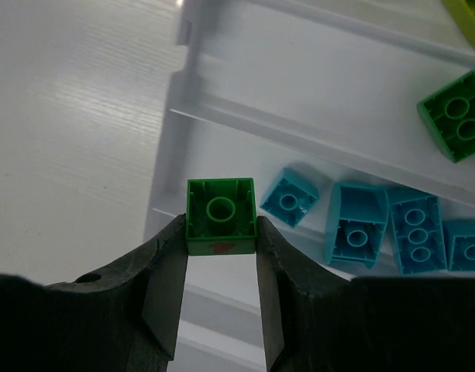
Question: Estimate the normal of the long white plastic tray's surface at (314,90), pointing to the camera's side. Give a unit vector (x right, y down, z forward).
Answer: (-0.17, 0.38, -0.91)

